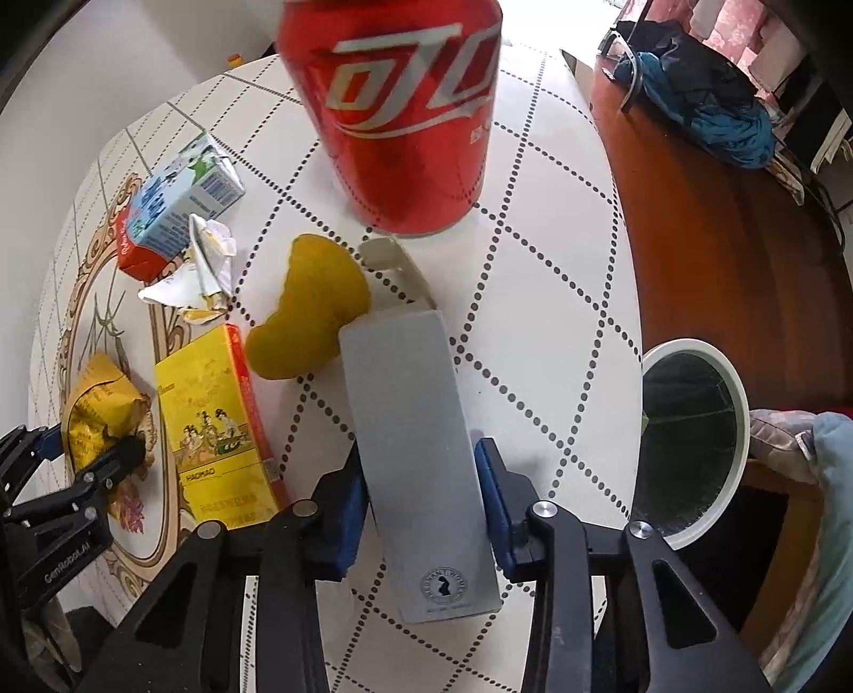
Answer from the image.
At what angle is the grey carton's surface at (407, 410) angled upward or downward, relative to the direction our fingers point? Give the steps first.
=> Normal (right, down, forward): [-0.05, -0.14, -0.99]
Fingers: [0.00, -0.21, 0.98]
Result: 21° up.
